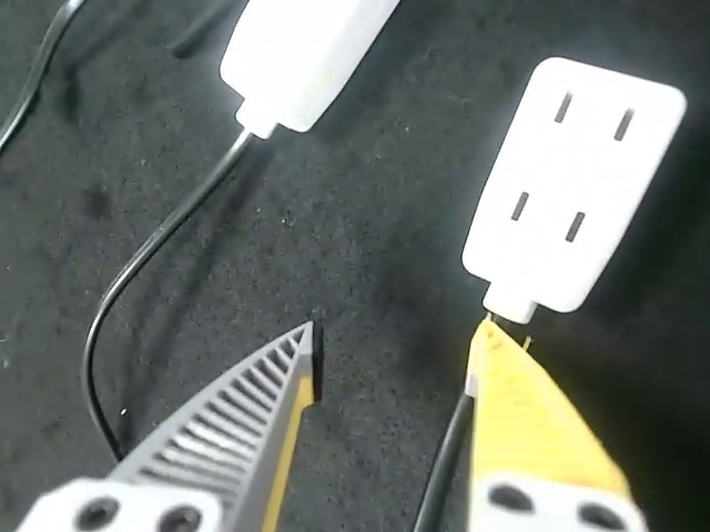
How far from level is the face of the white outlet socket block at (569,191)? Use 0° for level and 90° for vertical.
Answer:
4°
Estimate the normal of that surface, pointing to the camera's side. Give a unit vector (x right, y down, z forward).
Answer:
(-0.38, 0.09, -0.92)
